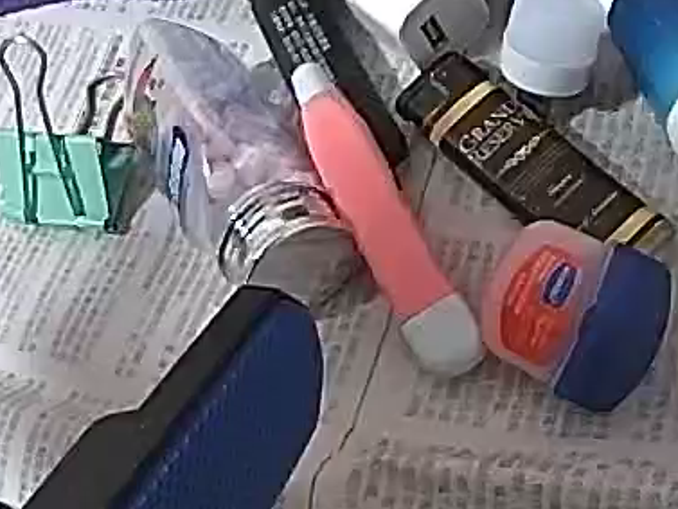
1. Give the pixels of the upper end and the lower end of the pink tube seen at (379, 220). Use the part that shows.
(301, 65) and (464, 372)
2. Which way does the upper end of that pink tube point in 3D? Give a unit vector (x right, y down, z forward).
x=-0.40, y=-0.80, z=0.44
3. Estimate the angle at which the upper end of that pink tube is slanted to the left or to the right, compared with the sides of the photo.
28° to the left
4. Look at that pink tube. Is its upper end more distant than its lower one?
yes
